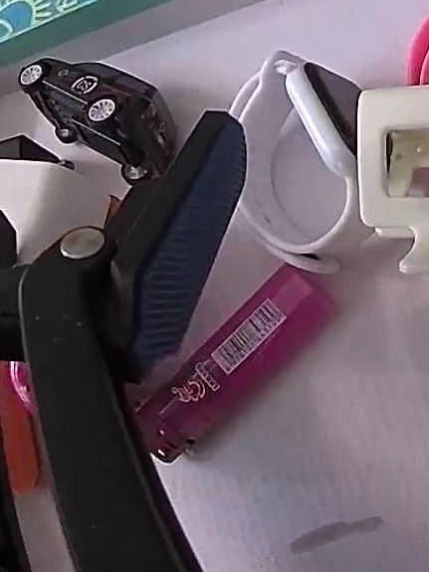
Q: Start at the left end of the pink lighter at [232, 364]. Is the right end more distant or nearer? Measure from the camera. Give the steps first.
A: Ends: right [319, 279]; left [142, 444]
Axis, left to right (right, down, forward): [0.68, -0.68, -0.27]
Result: nearer
